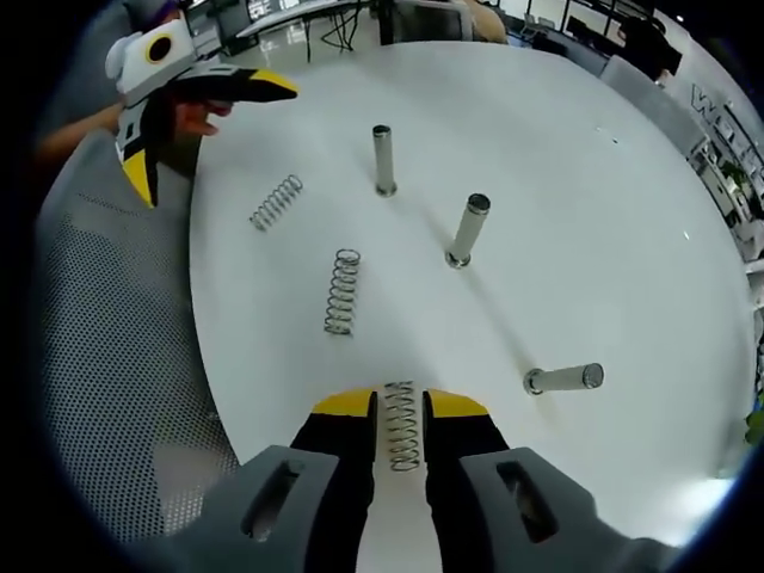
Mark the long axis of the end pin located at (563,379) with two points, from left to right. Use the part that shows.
(523,383) and (603,373)
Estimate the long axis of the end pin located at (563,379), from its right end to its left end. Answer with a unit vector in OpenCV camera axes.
[0.10, 0.38, 0.92]
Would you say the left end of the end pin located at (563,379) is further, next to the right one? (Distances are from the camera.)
yes
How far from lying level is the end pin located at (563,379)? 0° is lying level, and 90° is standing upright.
89°
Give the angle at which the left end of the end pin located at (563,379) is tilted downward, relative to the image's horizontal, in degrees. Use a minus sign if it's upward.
7
